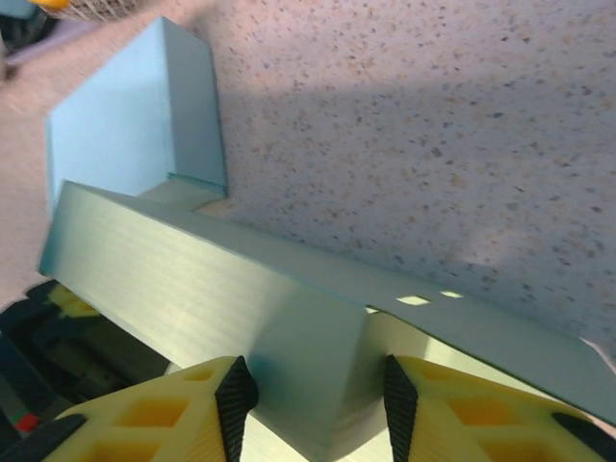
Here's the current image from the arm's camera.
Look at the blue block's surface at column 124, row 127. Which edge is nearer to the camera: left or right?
Right.
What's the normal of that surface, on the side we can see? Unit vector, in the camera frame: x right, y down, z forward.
[-0.55, -0.05, -0.84]
